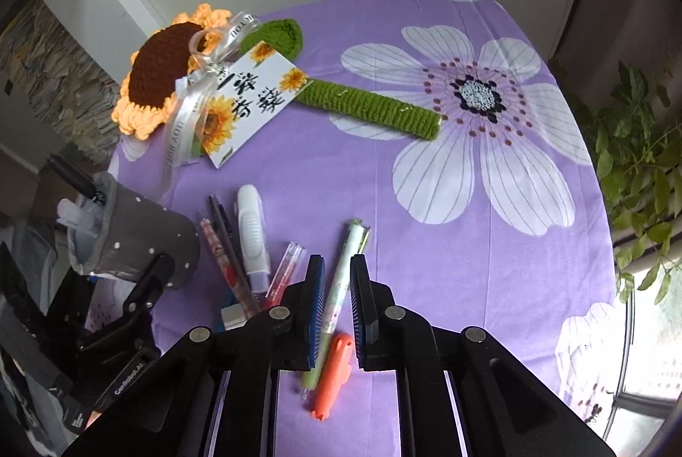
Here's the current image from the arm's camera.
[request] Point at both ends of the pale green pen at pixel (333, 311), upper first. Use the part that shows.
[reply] (358, 218) and (306, 401)
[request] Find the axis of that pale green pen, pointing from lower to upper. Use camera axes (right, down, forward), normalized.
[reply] (0.26, -0.93, 0.25)
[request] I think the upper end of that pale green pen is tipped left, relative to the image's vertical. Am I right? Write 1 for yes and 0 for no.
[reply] 0
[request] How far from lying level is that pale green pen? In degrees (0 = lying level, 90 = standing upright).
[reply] 3 degrees.
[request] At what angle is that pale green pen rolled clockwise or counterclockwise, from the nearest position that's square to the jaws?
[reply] 18 degrees clockwise.
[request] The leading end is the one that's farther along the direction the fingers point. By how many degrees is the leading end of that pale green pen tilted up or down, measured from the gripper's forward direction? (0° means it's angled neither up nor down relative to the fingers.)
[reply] 53 degrees up.
